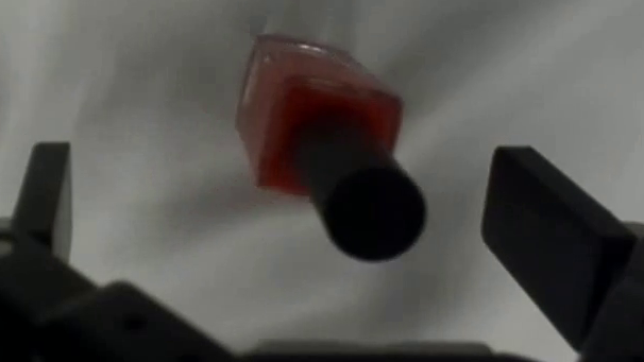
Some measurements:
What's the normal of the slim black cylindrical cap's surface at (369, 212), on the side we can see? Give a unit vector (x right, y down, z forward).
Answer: [0.02, 0.41, -0.91]
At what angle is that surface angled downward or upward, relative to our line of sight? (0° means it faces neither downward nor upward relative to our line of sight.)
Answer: 26 degrees downward
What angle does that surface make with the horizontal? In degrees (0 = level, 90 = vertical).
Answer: 10 degrees
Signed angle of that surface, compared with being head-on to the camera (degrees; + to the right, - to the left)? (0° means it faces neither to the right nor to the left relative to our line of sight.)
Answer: 5
